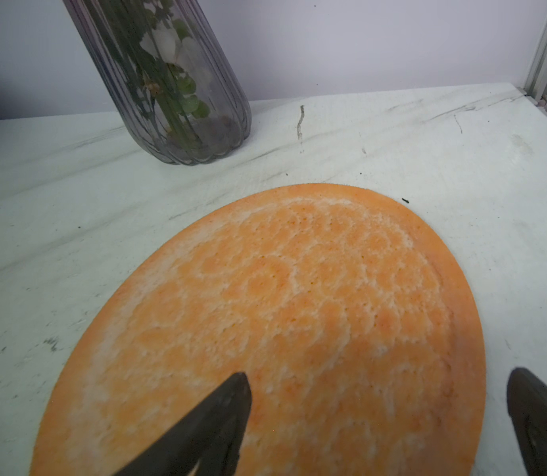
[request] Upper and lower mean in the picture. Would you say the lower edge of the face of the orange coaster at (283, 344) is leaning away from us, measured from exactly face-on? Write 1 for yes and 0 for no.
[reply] 0
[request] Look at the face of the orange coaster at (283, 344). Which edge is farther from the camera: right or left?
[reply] left
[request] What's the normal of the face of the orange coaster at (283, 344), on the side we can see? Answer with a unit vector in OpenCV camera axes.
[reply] [-0.25, -0.65, -0.72]
